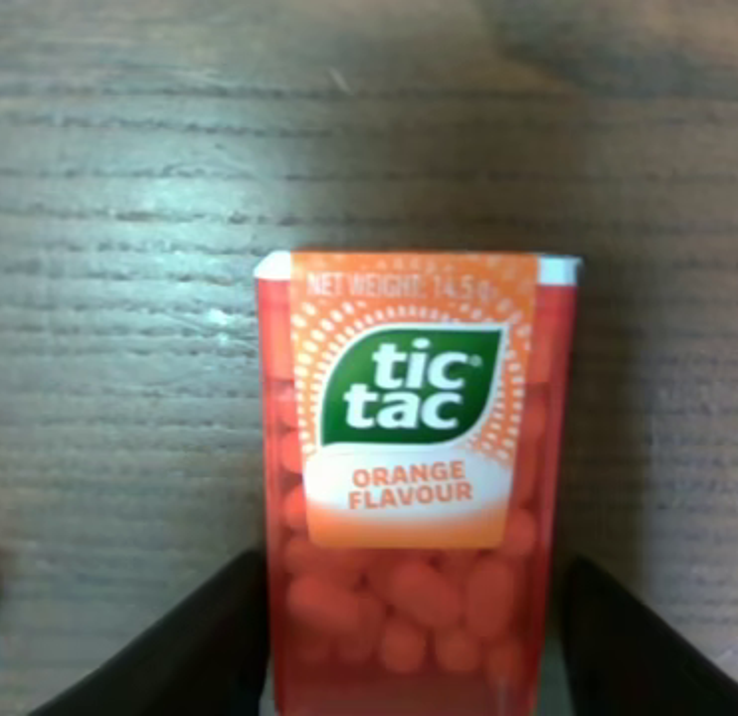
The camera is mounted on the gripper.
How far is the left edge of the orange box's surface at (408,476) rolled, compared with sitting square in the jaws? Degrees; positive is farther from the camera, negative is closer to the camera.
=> -6
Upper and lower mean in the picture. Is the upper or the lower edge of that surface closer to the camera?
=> the upper edge
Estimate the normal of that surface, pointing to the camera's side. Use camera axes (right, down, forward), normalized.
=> [-0.02, 0.17, -0.99]
